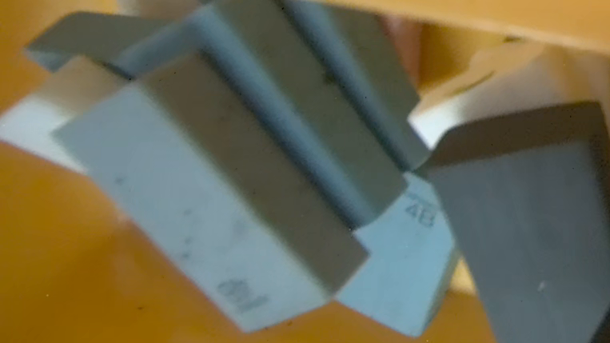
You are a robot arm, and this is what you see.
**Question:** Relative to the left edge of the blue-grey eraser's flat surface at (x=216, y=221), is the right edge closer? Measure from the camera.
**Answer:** Yes.

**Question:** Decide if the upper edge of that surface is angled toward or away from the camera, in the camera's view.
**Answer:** Toward.

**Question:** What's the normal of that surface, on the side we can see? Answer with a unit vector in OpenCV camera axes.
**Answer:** x=-0.63, y=0.57, z=-0.52

